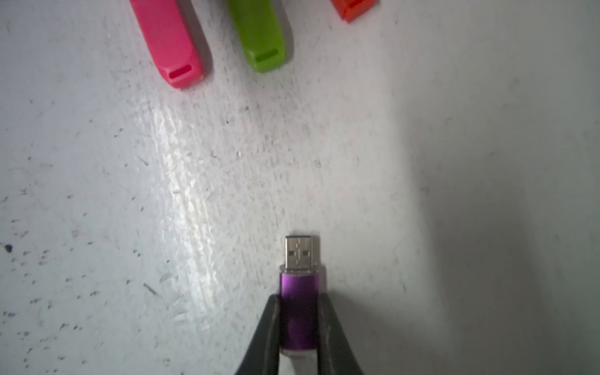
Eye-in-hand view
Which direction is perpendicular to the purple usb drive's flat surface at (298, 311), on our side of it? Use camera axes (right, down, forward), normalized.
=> (0.01, -0.08, -1.00)
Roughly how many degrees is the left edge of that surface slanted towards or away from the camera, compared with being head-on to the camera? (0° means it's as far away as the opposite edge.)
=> 0 degrees
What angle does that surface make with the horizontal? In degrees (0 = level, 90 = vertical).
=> 5 degrees
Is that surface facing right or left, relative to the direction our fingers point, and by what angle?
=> 0 degrees
